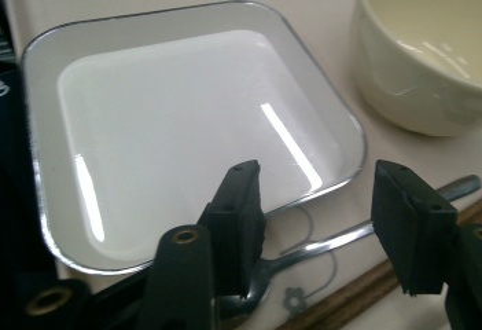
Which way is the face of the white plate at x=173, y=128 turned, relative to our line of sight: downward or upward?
Up.
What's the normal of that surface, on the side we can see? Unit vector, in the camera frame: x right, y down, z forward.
(0.01, -0.49, -0.87)
